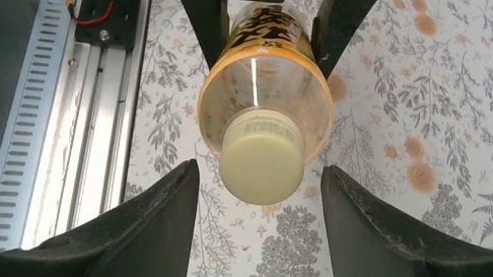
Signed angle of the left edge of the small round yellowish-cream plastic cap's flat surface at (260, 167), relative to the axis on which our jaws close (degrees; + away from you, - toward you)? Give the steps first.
Normal (right, down, forward): x=-0.02, y=0.42, z=-0.91
Line between the fingertips: x=1.00, y=0.01, z=-0.05
Result: -1
